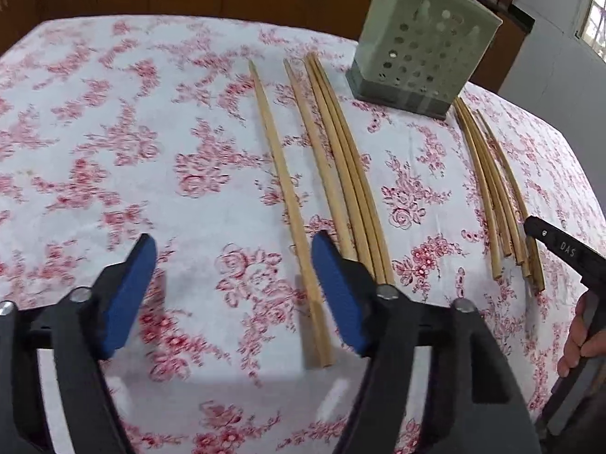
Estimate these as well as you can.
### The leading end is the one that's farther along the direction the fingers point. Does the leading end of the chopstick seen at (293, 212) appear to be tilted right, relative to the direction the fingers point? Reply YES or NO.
NO

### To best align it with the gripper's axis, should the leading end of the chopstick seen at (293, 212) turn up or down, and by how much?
Turn it down by 35 degrees

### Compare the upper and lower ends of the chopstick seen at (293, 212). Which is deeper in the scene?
The upper end

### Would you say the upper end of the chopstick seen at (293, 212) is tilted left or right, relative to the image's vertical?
Left

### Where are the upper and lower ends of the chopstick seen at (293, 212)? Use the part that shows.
(248, 60) and (328, 366)

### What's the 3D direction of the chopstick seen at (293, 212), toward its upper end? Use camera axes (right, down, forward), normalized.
x=-0.24, y=-0.88, z=0.40

